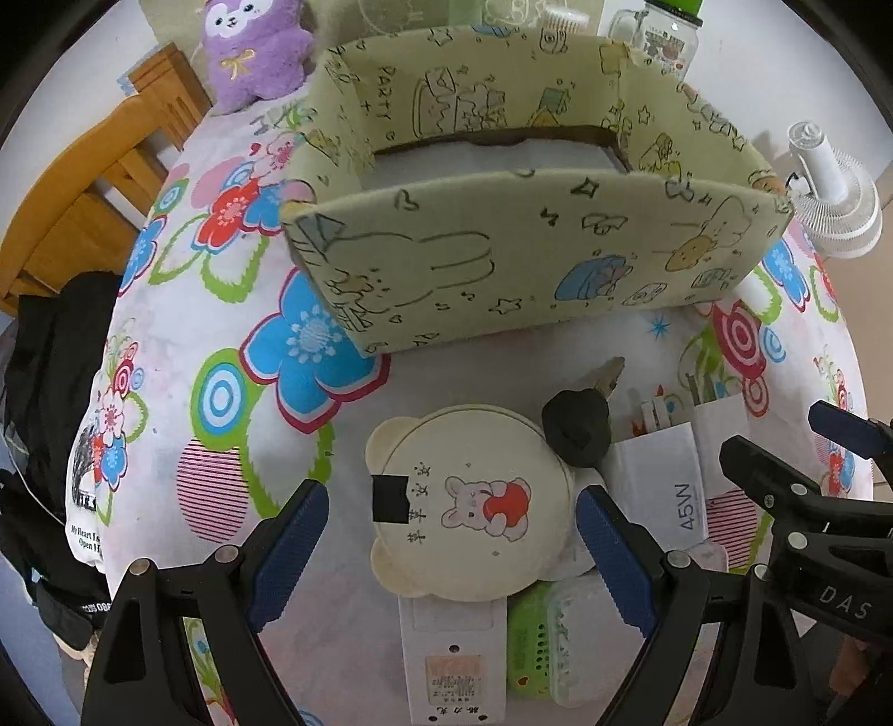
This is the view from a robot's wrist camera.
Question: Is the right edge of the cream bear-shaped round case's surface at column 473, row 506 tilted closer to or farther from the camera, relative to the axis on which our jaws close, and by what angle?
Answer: Closer by 3°

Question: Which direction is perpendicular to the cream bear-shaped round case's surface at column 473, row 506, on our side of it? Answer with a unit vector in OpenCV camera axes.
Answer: [-0.04, -0.35, -0.93]

